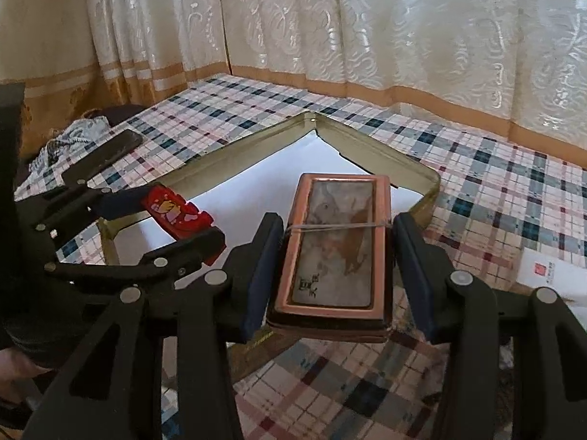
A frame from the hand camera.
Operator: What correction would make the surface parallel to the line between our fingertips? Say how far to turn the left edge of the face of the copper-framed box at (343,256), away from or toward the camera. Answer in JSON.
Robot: {"turn": "toward", "degrees": 3}
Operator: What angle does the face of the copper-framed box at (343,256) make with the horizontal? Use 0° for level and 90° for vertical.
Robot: 4°
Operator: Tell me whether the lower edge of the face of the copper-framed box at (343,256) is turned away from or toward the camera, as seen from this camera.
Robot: Toward
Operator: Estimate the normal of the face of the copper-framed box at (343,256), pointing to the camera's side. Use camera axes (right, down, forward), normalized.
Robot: x=-0.15, y=-0.62, z=-0.77
